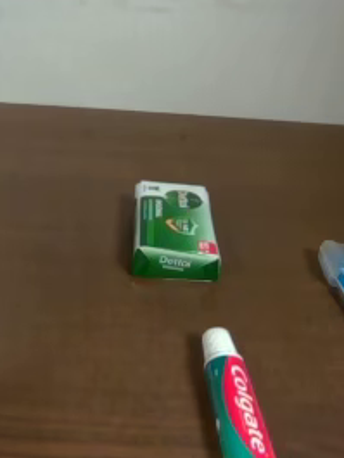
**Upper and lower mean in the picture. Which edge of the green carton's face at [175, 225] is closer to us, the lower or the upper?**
lower

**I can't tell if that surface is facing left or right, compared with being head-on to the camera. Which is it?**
right

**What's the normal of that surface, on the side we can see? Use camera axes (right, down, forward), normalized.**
[0.13, -0.79, -0.60]

